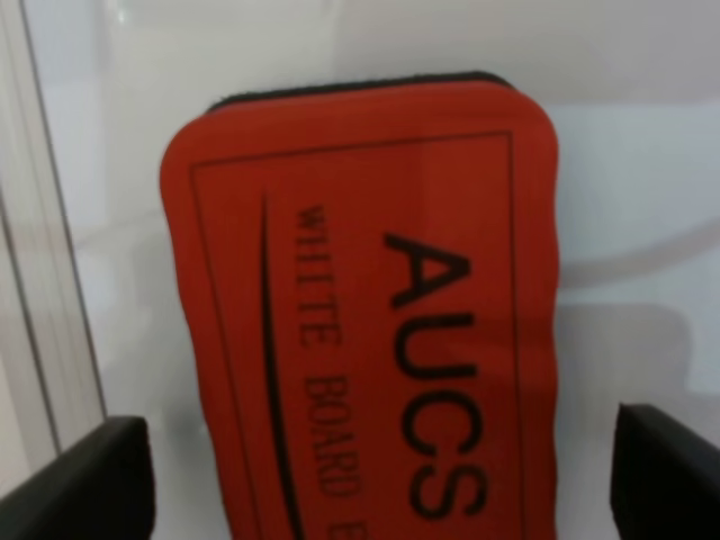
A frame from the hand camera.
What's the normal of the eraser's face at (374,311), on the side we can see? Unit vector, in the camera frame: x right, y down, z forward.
[-0.03, 0.32, -0.95]
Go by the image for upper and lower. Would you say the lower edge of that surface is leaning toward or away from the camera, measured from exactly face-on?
away
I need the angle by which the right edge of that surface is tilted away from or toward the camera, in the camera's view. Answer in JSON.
{"direction": "toward", "degrees": 1}
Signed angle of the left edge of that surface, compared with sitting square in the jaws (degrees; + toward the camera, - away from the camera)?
-3
